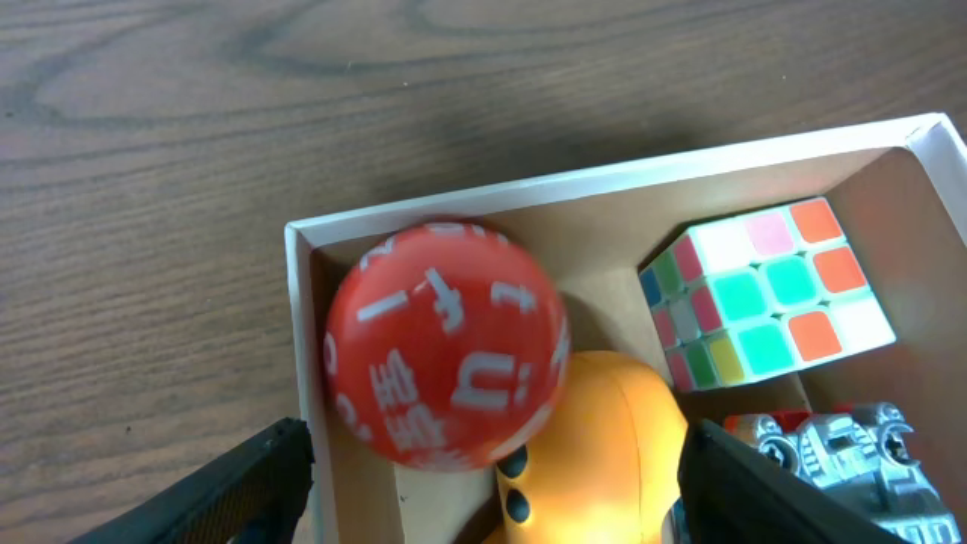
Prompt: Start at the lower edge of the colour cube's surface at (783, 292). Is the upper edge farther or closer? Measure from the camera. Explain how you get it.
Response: Normal (right, down, forward): [0.02, -0.30, -0.95]
Result: farther

